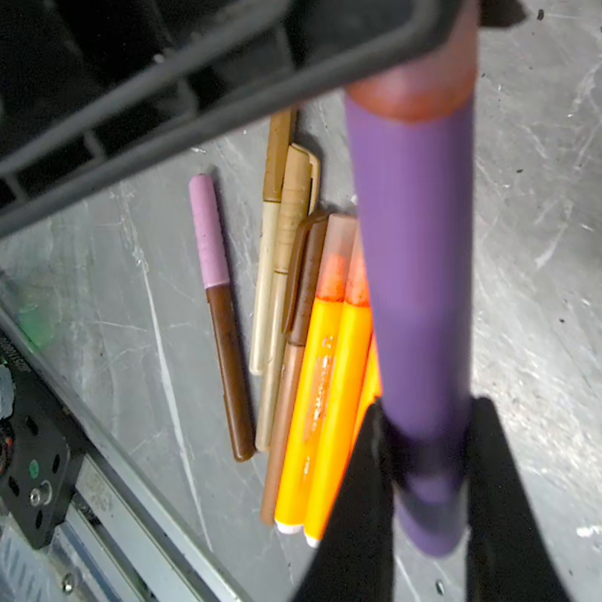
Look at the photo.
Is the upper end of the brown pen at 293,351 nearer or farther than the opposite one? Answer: nearer
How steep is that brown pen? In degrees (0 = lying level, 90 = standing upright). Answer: 2 deg
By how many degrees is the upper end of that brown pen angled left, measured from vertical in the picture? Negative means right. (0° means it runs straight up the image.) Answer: -9
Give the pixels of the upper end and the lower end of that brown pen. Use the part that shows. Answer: 314,210 and 266,525
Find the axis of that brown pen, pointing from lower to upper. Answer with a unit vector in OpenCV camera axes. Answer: [0.13, -0.94, -0.31]
